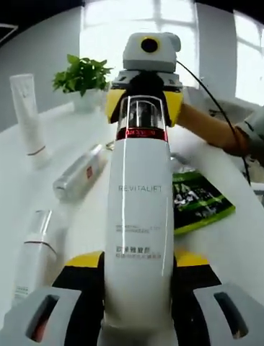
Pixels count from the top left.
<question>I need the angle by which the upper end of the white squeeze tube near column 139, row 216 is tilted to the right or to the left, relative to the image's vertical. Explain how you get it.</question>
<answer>Ends: upper column 140, row 96; lower column 134, row 334
Result: Right by 1°.</answer>
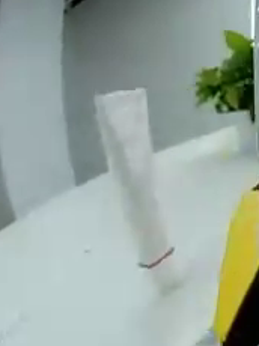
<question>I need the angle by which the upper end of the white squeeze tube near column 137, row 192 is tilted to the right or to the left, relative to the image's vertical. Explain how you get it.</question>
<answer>Ends: upper column 118, row 90; lower column 169, row 290
Result: Left by 14°.</answer>
